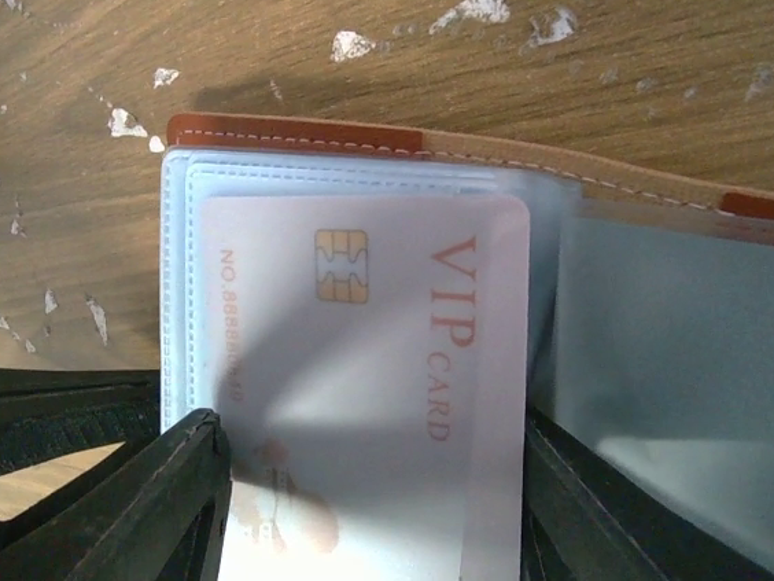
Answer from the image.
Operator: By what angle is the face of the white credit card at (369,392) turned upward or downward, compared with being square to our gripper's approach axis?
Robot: Up by 20°
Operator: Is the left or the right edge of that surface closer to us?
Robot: Right
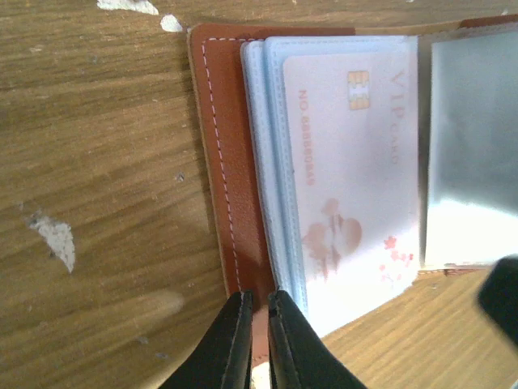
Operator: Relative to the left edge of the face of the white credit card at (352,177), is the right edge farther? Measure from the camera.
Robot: Yes
